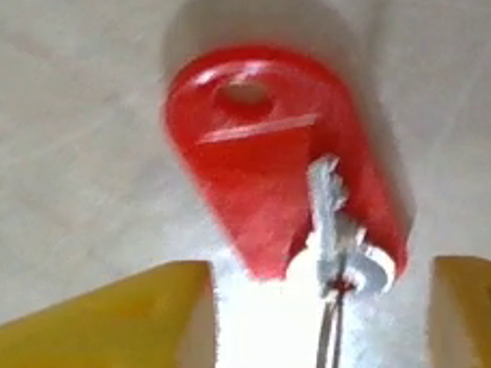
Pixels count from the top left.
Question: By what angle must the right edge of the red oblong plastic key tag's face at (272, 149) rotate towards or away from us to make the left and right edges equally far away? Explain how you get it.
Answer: Normal (right, down, forward): (-0.08, 0.80, -0.60)
Result: Turn it away from us by 6 deg.

